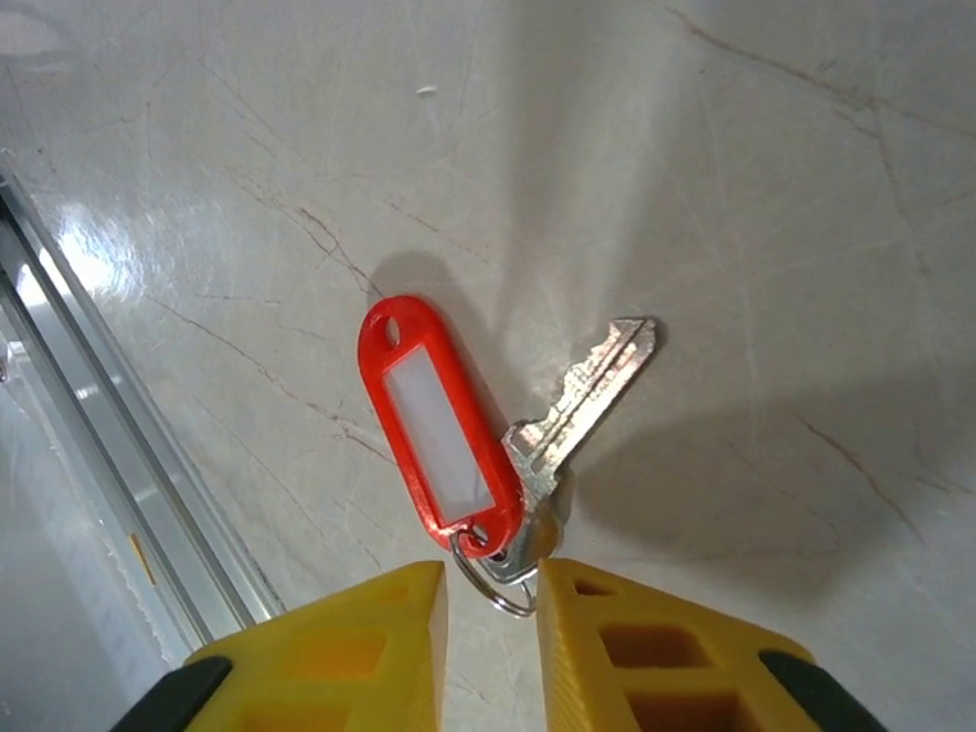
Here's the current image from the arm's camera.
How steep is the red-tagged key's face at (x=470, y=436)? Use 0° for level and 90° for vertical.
3°
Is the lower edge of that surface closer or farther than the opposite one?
Farther
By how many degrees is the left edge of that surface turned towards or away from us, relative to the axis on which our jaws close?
Away by 39°
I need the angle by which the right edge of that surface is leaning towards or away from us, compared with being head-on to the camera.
Towards by 42°
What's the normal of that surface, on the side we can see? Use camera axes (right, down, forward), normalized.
(-0.62, 0.18, -0.76)
